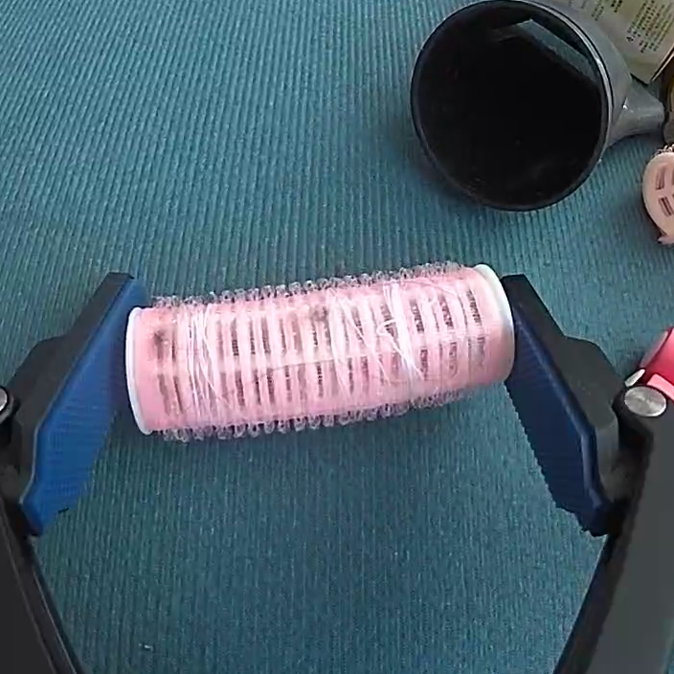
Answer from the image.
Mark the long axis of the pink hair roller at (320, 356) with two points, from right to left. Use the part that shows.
(511, 315) and (127, 380)

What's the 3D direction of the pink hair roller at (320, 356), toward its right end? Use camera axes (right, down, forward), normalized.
(0.98, -0.18, 0.09)

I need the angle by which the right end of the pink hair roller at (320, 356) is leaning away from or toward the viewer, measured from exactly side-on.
4° away

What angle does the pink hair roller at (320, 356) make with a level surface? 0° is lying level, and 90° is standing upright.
6°

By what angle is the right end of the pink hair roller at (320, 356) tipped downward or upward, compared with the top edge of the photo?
10° up

